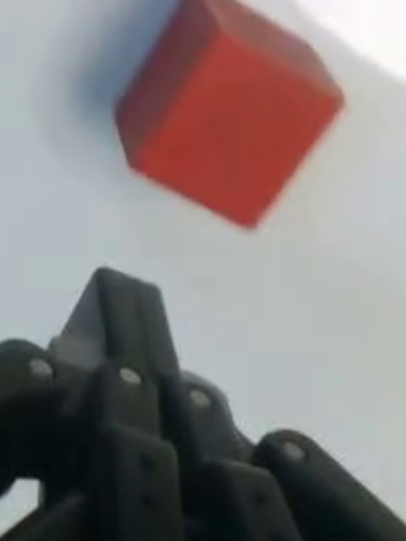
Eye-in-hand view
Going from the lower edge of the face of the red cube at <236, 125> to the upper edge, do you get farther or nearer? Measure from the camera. Nearer.
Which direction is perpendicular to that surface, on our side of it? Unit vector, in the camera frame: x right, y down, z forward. [0.09, 0.54, -0.84]
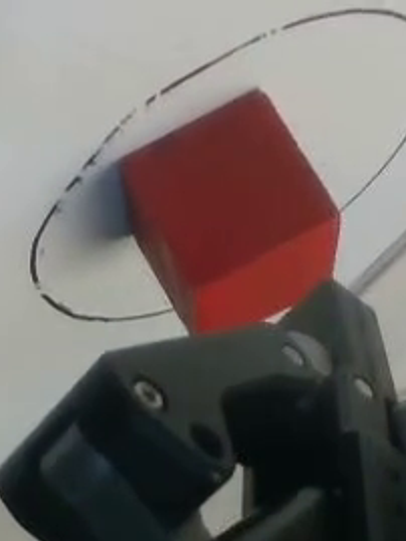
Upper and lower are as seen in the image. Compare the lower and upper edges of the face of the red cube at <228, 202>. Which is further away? The upper edge.
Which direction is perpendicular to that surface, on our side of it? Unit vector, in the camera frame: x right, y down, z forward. [-0.11, -0.39, -0.91]
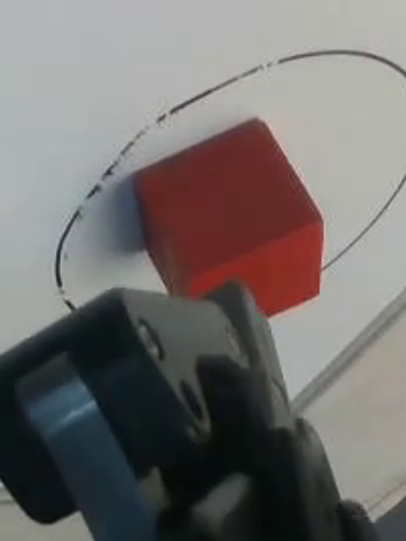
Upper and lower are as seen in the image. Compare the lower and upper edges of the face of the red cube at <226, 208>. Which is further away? The upper edge.
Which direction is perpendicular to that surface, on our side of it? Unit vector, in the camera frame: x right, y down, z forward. [-0.13, -0.51, -0.85]
